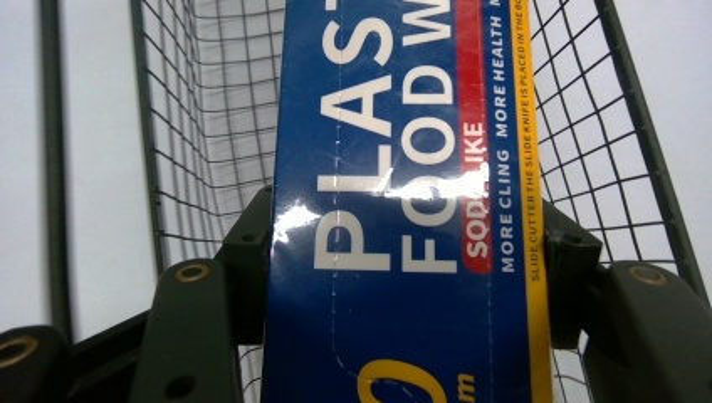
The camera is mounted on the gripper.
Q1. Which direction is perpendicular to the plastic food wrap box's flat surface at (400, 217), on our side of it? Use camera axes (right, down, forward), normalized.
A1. x=-0.08, y=-0.17, z=-0.98

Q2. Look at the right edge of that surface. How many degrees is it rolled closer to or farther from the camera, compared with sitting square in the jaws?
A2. Closer by 5 degrees

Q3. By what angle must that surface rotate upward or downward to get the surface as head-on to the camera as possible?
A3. Turn it down by 7 degrees

